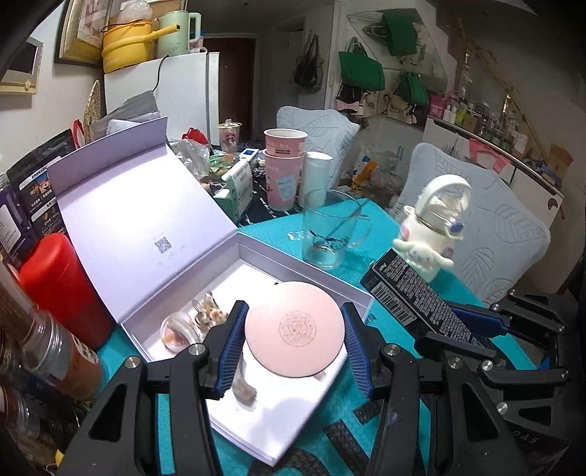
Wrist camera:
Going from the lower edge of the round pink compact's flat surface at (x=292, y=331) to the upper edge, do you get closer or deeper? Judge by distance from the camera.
Deeper.
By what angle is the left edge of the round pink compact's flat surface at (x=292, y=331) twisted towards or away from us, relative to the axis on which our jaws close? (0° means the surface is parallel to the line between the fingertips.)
Towards by 5 degrees.
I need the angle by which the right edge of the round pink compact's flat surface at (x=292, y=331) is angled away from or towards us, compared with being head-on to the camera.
Away by 6 degrees.
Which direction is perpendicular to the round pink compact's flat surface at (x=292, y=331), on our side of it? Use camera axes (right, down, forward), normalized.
x=0.10, y=-0.55, z=-0.83
